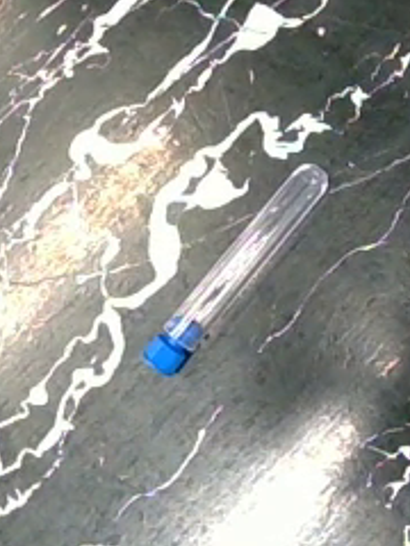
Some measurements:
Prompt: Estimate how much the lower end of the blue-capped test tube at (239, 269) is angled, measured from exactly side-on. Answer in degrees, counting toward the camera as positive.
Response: -2

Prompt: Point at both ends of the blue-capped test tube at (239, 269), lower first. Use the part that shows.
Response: (154, 368) and (322, 170)

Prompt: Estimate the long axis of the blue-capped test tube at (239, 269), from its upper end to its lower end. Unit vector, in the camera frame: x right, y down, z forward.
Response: (-0.65, 0.76, 0.06)

